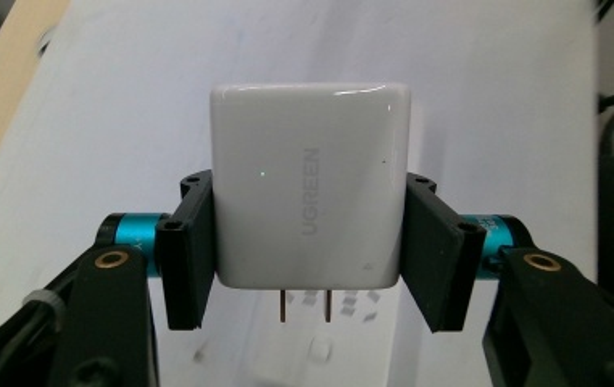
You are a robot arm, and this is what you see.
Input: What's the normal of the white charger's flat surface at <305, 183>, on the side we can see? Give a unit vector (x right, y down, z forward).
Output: (0.04, 0.22, -0.97)
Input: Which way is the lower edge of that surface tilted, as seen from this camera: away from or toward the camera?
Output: Away from the camera
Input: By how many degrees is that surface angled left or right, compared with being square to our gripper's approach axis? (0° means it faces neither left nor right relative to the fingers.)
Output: 3 degrees left
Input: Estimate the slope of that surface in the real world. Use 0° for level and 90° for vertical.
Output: 30 degrees
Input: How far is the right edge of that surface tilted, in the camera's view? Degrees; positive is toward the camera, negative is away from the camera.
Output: -2
